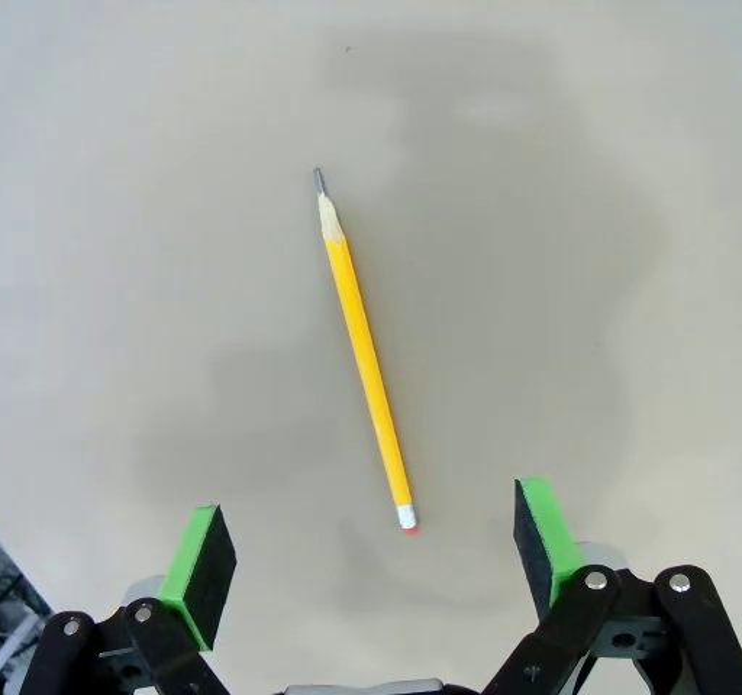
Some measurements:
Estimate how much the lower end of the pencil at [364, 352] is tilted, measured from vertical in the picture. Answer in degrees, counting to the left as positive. -15
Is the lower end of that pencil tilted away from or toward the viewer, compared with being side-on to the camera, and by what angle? Away by 22°
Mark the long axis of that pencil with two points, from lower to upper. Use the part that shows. [411, 534] and [316, 169]
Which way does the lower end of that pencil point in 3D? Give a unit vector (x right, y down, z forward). [0.24, 0.92, 0.32]
